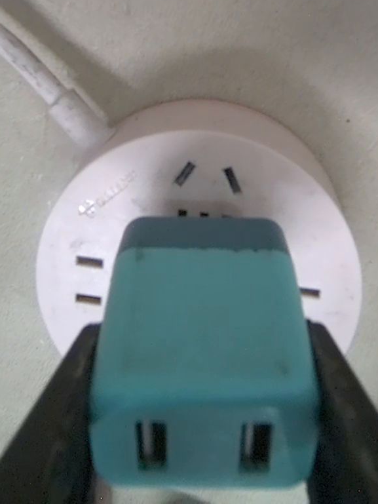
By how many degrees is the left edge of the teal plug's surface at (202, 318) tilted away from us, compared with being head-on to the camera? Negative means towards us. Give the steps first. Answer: Normal (right, down, forward): [0.00, -0.74, -0.67]
Result: -1
